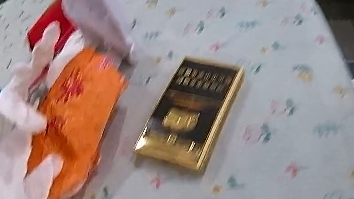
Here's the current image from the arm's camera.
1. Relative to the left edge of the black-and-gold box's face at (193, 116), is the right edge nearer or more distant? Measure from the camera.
nearer
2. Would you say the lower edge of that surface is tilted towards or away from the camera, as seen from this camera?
towards the camera
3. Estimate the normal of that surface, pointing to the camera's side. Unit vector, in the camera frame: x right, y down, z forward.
x=-0.23, y=-0.59, z=-0.77
